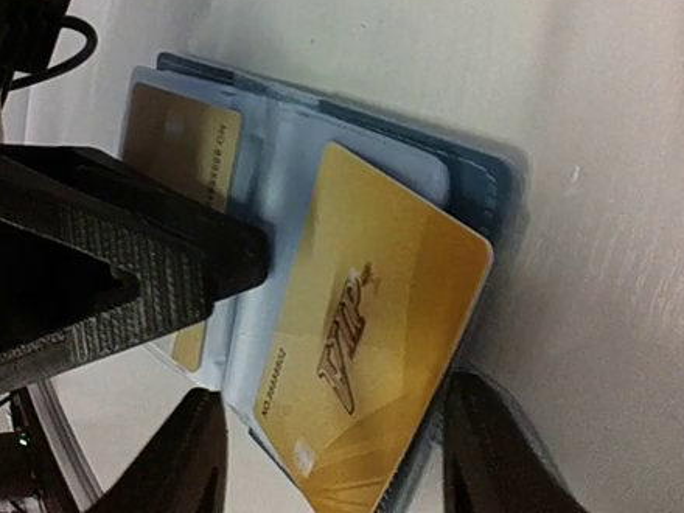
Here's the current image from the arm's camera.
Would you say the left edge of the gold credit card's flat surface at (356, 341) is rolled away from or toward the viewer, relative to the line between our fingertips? away
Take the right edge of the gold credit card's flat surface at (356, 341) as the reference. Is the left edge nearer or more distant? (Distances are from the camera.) more distant
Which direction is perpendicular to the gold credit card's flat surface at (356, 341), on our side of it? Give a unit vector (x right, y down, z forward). [-0.73, 0.05, -0.68]
